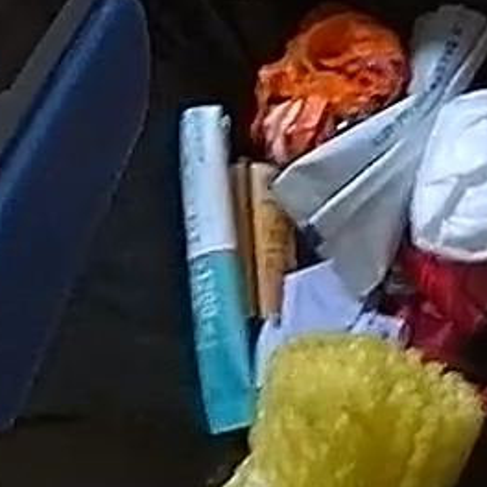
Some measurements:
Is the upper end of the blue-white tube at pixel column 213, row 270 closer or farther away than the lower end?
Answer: Farther away.
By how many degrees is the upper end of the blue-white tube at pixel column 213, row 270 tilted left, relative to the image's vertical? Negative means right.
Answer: 5
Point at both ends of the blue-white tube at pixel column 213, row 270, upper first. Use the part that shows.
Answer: column 200, row 106 and column 231, row 434
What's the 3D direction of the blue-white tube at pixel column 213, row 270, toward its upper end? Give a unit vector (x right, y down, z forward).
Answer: [-0.07, -0.98, 0.18]
